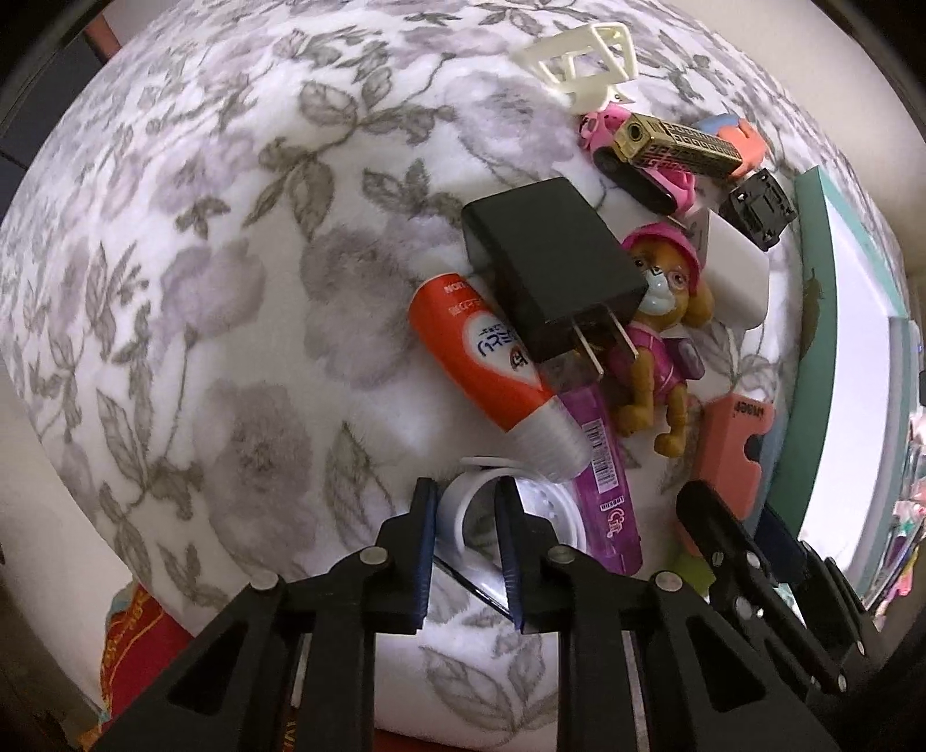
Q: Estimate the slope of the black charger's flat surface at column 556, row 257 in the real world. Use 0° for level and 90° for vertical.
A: 16°.
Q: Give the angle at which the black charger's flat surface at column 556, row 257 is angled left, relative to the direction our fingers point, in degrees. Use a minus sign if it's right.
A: 7
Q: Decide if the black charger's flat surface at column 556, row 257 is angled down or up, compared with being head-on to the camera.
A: Up.
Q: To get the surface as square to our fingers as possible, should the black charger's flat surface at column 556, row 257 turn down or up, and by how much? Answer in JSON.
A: {"turn": "down", "degrees": 29}
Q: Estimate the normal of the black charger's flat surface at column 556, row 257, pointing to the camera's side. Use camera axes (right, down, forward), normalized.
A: (-0.09, -0.30, -0.95)
